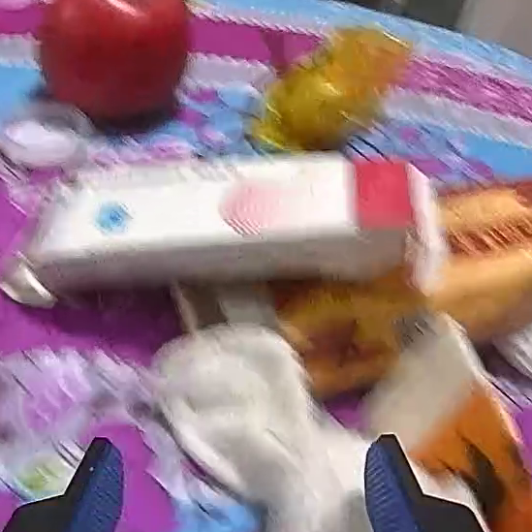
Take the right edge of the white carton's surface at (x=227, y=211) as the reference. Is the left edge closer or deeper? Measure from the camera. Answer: deeper
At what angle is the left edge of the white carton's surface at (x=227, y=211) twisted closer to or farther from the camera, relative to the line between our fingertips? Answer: 8 degrees farther from the camera
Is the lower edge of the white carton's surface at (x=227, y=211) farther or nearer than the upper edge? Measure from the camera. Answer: nearer
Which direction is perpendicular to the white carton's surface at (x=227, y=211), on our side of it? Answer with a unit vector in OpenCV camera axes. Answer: x=-0.10, y=-0.66, z=-0.74
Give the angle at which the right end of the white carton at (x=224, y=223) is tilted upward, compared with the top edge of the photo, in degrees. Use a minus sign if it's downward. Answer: 3
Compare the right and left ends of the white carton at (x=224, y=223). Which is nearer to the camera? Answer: the right end
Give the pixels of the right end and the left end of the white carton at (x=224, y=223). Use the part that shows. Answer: (x=435, y=215) and (x=14, y=237)
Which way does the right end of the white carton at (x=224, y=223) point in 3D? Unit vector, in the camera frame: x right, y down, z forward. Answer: x=0.99, y=-0.04, z=-0.12
